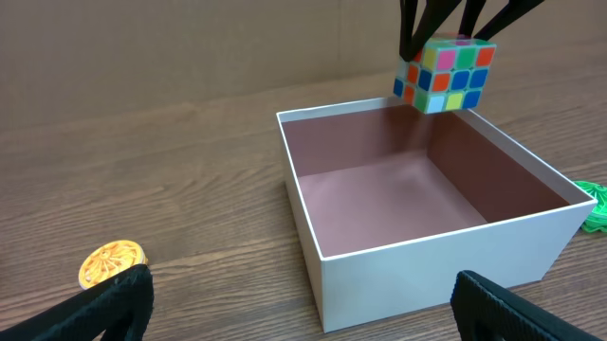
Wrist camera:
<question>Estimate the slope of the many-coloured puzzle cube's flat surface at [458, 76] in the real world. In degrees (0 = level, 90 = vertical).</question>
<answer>86°</answer>
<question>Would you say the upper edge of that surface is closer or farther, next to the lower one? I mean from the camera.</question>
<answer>closer</answer>
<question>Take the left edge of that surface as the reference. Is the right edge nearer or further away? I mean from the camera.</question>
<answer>further away</answer>
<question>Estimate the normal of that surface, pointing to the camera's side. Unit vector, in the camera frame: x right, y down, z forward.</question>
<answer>(0.20, 0.54, -0.82)</answer>
